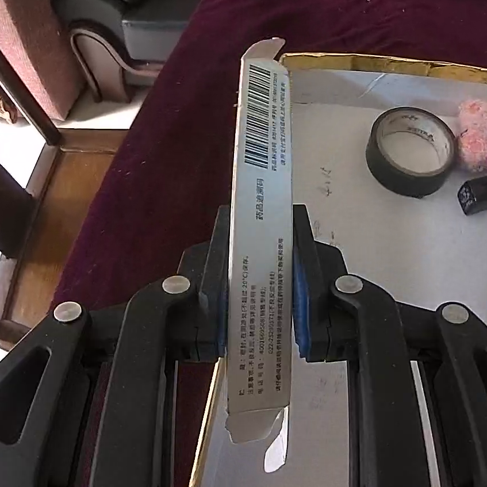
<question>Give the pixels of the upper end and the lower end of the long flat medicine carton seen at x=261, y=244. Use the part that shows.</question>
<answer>x=263, y=41 and x=257, y=443</answer>
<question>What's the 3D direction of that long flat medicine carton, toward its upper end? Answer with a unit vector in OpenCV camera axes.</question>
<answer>x=0.03, y=-0.96, z=0.27</answer>
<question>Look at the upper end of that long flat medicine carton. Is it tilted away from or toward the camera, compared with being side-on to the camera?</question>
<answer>away</answer>
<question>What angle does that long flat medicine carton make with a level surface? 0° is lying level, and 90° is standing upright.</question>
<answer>5 deg</answer>
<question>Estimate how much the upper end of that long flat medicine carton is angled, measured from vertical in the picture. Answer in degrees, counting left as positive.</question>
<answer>-1</answer>
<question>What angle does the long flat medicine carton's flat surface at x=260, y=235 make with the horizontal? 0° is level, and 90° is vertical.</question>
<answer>24 deg</answer>
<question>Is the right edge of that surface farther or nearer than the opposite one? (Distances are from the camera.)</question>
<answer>farther</answer>
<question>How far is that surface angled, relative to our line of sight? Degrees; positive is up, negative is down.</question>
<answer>17</answer>
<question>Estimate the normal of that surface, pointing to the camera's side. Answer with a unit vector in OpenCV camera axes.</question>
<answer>x=0.34, y=-0.25, z=-0.91</answer>
